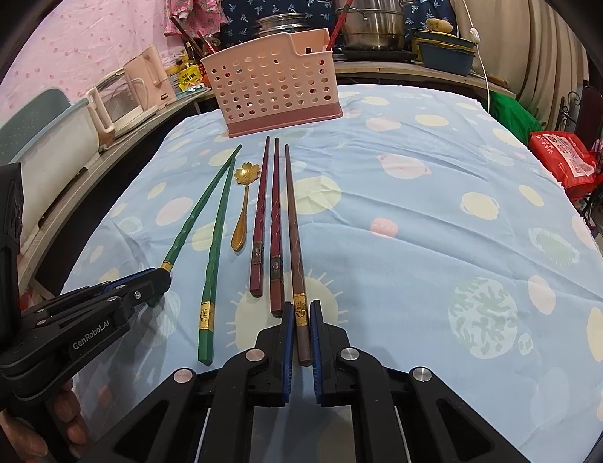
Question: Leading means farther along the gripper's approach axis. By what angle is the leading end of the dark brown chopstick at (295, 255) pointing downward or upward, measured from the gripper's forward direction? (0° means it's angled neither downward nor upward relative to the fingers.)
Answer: 35° up.

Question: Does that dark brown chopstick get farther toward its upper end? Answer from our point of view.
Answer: Yes.

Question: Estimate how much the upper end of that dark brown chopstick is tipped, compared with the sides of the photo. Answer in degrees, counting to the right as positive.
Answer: -5

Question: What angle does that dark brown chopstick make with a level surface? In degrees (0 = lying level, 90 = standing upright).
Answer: 1°.

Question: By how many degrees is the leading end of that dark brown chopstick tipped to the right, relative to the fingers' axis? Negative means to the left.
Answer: -6

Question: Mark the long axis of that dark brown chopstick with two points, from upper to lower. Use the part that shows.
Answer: (286, 144) and (306, 366)

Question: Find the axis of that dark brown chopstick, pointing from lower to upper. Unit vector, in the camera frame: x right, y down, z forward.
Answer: (-0.08, -0.70, 0.71)

